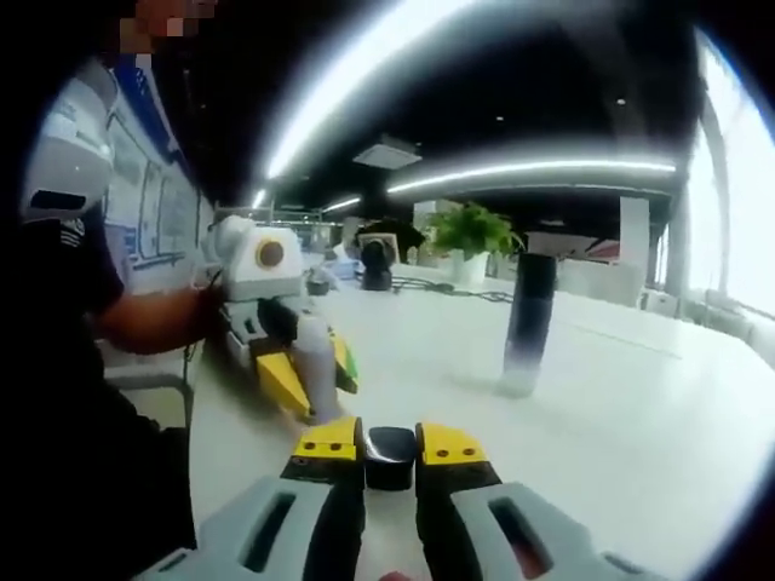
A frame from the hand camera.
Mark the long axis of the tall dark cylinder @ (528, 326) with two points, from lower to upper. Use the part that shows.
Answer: (512, 395) and (538, 255)
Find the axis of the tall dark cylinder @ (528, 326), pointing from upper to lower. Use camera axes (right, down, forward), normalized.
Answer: [-0.06, 0.98, 0.17]
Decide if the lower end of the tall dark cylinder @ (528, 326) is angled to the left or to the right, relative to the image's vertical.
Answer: to the left
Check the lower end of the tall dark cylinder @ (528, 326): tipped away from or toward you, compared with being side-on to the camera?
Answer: away from me
